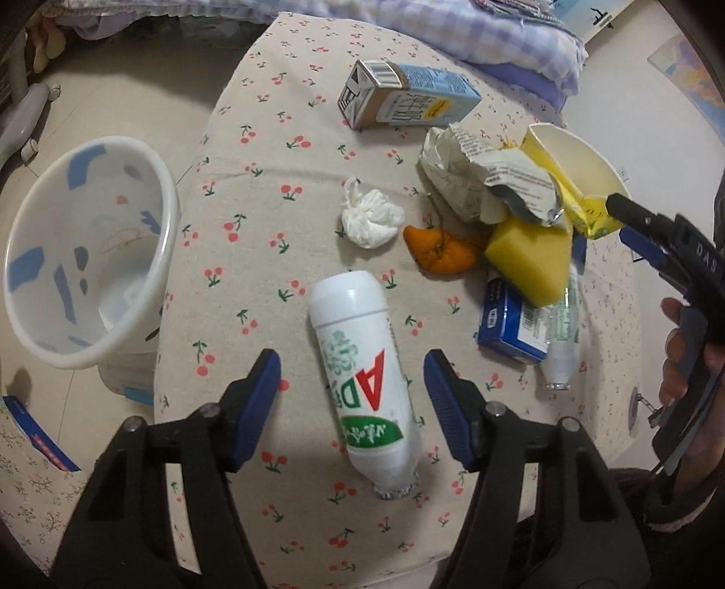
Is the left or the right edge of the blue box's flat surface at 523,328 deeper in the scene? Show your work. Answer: Normal (right, down, forward): x=0.31, y=-0.16, z=-0.94
Result: the right edge
